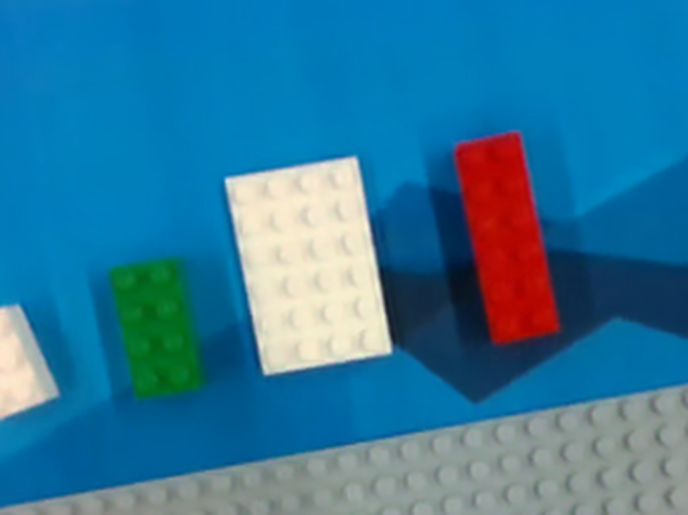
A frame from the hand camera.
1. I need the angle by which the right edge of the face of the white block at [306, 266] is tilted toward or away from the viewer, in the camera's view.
4° toward the viewer
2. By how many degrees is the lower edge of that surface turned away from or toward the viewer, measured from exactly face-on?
4° away from the viewer
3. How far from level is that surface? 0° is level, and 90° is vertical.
5°
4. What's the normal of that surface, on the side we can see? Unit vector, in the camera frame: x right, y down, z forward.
(-0.03, 0.07, -1.00)
